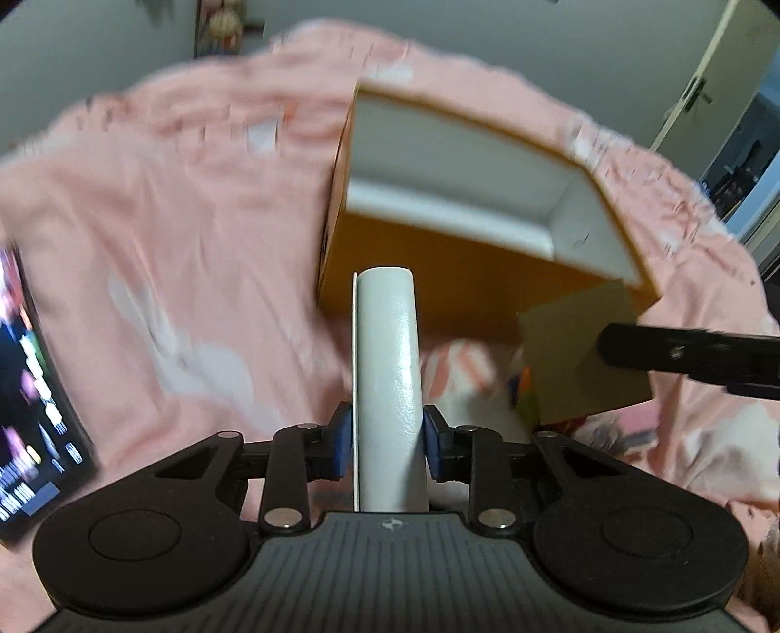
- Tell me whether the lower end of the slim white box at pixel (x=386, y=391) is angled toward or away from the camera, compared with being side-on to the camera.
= Toward the camera.
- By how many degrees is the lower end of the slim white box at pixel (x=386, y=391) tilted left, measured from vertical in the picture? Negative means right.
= -2
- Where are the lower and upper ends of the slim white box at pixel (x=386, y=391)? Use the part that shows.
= (x=390, y=514) and (x=383, y=266)
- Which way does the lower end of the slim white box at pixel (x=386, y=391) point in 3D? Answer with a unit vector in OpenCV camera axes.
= [0.03, 0.88, -0.47]
